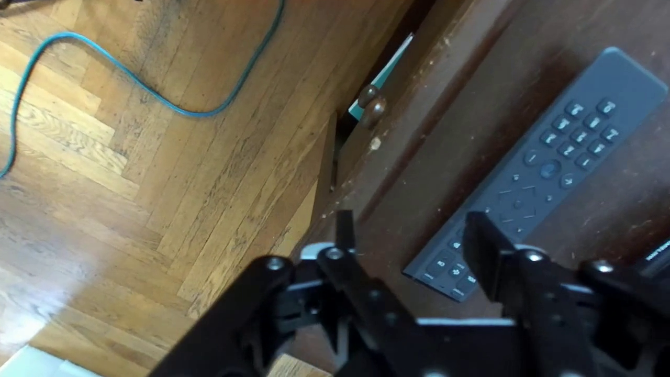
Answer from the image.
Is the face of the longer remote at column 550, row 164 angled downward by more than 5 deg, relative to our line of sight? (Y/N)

Y

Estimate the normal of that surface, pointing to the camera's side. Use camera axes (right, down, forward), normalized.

[-0.07, 0.40, -0.91]

